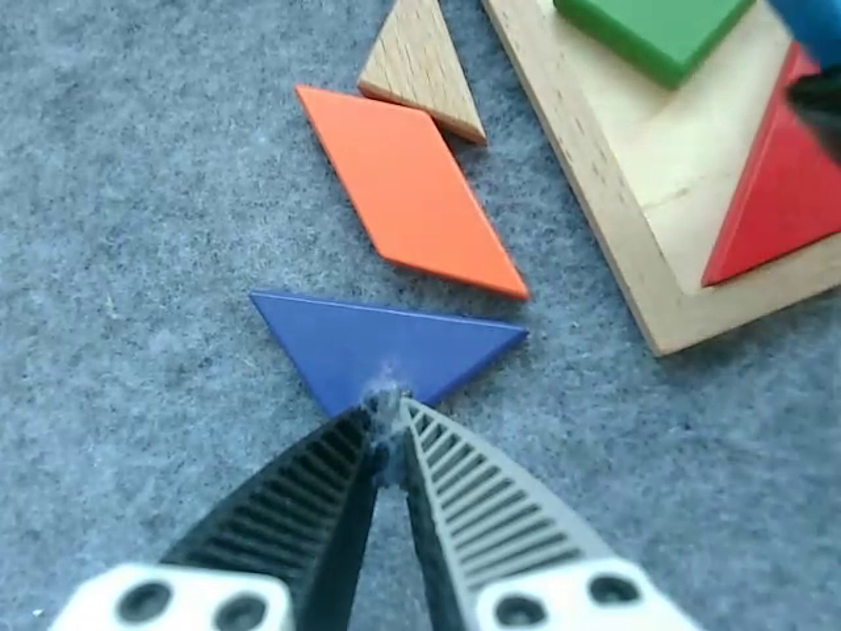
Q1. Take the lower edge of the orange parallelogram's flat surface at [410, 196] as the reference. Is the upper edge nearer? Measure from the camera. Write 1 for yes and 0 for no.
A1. 0

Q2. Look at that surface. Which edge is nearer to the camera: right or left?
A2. right

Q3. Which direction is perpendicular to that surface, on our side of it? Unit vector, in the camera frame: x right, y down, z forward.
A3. (-0.18, -0.09, -0.98)

